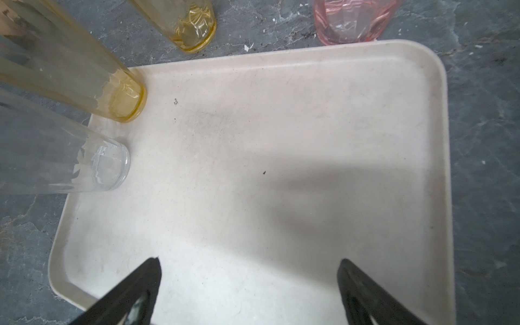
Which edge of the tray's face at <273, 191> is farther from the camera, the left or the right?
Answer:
left
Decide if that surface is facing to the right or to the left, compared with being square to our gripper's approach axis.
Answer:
left
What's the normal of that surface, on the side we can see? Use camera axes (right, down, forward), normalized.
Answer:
(-0.25, -0.21, -0.94)
